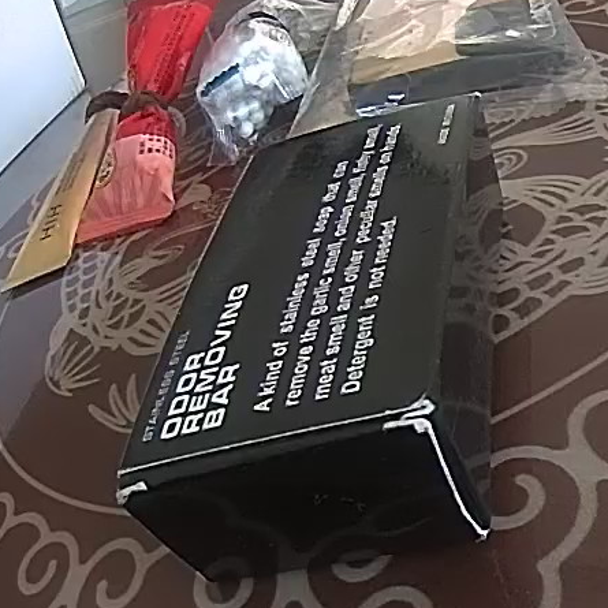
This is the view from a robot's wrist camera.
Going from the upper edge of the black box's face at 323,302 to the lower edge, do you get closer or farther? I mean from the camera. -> Closer.
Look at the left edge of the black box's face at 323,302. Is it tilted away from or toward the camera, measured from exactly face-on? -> Away.
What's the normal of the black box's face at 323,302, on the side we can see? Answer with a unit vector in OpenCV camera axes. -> x=-0.39, y=-0.75, z=-0.54
